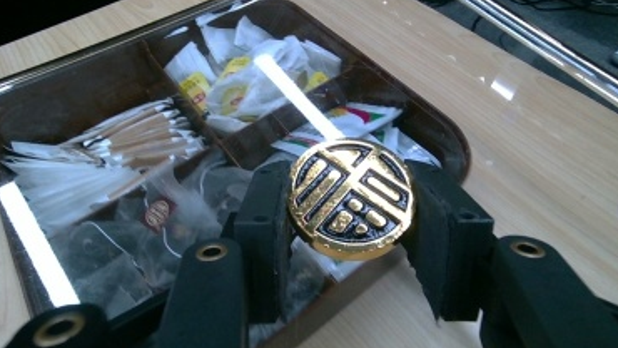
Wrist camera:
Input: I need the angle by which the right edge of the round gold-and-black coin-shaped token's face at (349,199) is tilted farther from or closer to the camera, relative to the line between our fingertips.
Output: Closer by 4°.
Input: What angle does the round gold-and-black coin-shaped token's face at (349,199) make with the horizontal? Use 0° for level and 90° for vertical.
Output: 3°.
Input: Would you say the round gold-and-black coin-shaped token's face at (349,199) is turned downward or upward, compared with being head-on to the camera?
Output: Up.
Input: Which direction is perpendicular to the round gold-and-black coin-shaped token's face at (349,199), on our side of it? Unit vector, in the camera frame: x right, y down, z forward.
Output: (-0.07, -0.51, -0.85)
